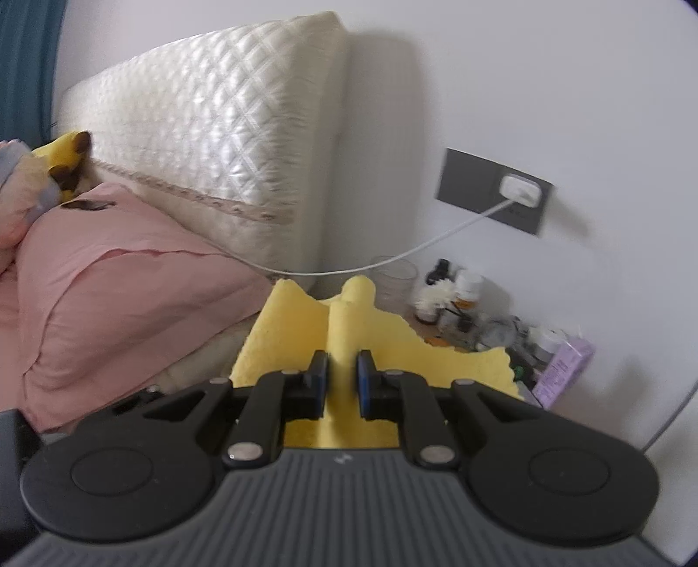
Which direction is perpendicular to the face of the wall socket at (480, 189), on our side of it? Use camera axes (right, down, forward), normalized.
(-0.50, 0.33, -0.80)
